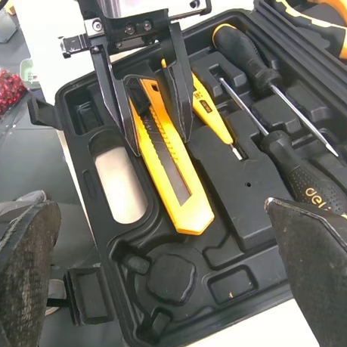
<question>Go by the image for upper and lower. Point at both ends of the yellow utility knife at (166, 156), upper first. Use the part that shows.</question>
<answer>(132, 76) and (199, 234)</answer>
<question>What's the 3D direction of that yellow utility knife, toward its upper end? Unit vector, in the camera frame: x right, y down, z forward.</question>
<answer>x=-0.35, y=-0.83, z=0.43</answer>
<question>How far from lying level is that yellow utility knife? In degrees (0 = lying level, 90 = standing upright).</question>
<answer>8 degrees.</answer>
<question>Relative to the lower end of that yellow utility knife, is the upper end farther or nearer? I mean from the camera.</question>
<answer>Farther.</answer>
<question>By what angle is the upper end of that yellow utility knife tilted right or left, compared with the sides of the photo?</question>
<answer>23 degrees left.</answer>
